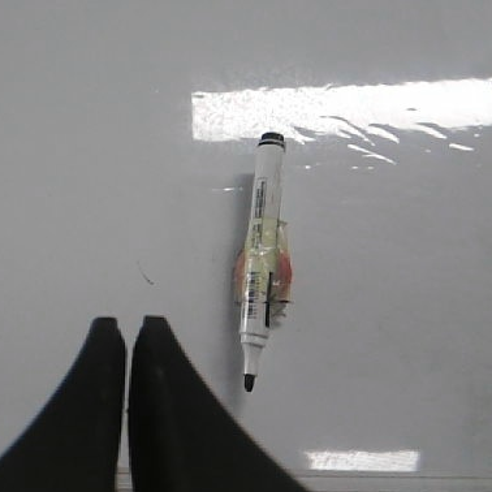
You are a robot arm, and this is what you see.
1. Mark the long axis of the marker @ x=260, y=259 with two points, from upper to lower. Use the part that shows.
x=273, y=133 and x=247, y=391
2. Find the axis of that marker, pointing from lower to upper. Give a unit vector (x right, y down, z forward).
x=0.11, y=-0.95, z=0.30
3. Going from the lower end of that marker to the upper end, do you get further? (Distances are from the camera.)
Yep
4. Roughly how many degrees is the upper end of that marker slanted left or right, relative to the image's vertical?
Right by 6 degrees
